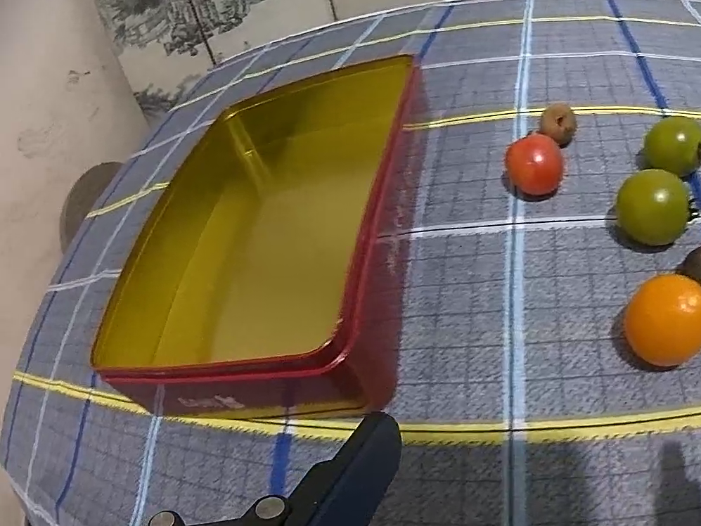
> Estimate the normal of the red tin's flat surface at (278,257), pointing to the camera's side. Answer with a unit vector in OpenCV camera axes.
(-0.38, -0.62, -0.68)
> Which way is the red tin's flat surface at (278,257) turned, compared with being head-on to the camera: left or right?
left
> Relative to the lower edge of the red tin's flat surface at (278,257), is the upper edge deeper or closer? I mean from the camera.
deeper
